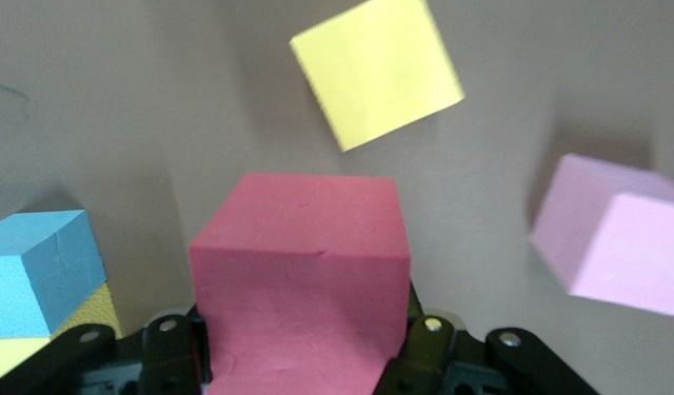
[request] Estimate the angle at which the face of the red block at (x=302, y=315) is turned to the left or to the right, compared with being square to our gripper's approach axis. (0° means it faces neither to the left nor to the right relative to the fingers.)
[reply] to the left by 5 deg
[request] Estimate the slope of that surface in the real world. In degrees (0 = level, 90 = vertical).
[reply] 2 deg
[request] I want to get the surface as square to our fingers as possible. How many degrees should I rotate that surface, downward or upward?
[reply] turn it upward by 11 deg
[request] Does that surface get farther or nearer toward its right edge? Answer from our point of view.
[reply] nearer
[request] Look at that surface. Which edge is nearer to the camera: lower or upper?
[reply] the upper edge
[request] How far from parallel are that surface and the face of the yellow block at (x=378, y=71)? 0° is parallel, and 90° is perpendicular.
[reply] 2 deg
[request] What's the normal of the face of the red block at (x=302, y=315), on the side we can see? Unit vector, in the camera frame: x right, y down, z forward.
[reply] (-0.10, 0.40, -0.91)
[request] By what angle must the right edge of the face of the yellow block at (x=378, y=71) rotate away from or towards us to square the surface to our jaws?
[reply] turn it away from us by 4 deg
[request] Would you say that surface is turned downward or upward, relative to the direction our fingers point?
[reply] downward
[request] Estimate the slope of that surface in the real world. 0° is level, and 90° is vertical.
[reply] 0 deg
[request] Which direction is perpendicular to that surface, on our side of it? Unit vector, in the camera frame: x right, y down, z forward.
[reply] (-0.08, 0.42, -0.90)
